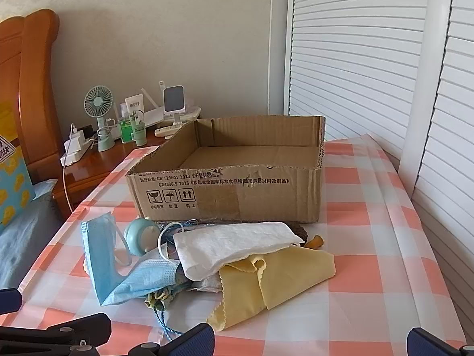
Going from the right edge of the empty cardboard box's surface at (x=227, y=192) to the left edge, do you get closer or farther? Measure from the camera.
Farther.
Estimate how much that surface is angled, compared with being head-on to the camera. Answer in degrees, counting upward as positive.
-31
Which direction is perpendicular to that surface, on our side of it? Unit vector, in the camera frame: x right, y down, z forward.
(-0.22, 0.45, -0.86)
